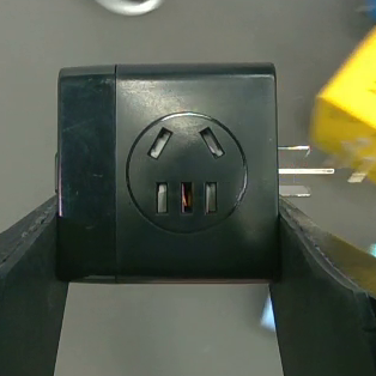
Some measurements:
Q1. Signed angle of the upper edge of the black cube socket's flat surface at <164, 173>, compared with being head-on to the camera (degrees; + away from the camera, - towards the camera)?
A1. 0

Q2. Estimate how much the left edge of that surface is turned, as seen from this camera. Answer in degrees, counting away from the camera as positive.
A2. 3

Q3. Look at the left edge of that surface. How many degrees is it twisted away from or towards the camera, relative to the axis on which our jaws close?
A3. 2 degrees away

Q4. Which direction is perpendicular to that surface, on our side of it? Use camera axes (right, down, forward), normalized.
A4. (0.00, 0.03, -1.00)

